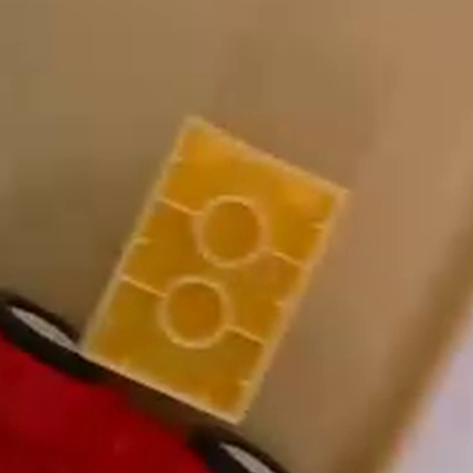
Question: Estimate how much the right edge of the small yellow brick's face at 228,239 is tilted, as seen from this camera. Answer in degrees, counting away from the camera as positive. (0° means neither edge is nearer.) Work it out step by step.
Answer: Normal (right, down, forward): [-0.04, -0.02, -1.00]
Result: -3

